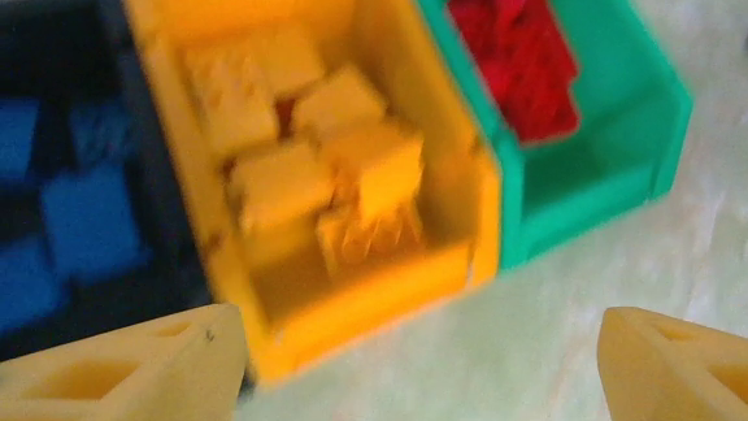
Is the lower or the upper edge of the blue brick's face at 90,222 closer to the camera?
The lower edge.
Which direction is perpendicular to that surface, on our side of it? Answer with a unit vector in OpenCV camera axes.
(0.14, -0.22, -0.97)
